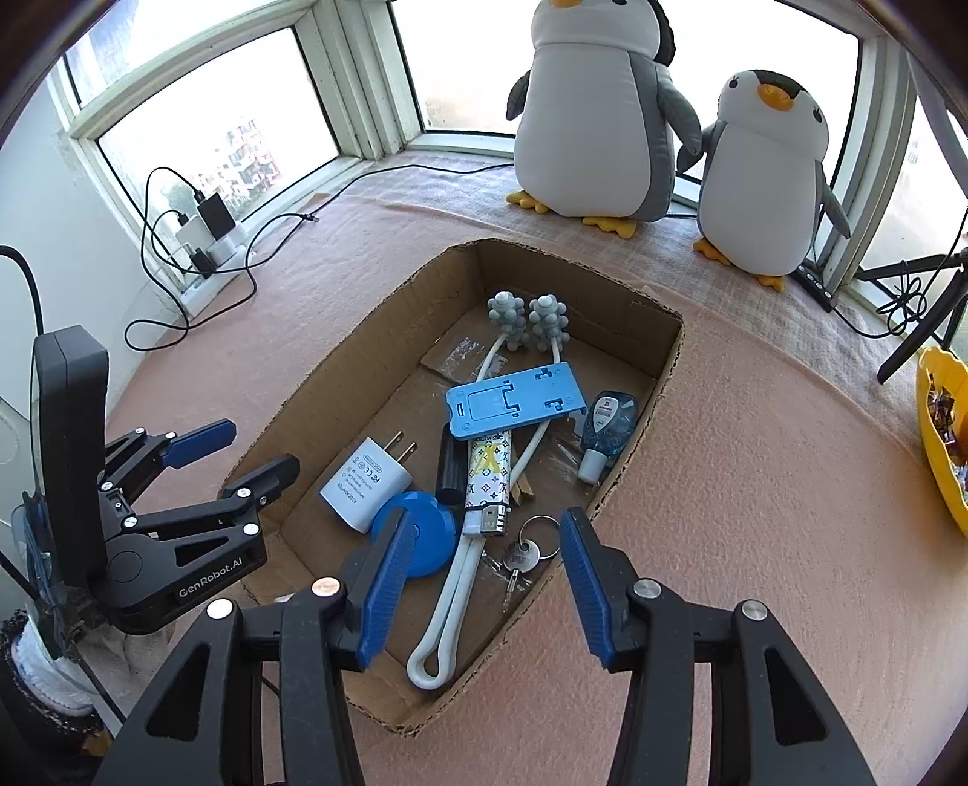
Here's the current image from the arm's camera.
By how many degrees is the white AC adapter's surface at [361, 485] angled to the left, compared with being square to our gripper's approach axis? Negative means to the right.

10

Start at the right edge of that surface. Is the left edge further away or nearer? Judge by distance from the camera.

further away

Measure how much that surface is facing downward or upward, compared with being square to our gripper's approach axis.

43° upward

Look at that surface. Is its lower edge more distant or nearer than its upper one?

nearer

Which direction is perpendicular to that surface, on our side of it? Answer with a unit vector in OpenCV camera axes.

[-0.13, -0.53, -0.84]

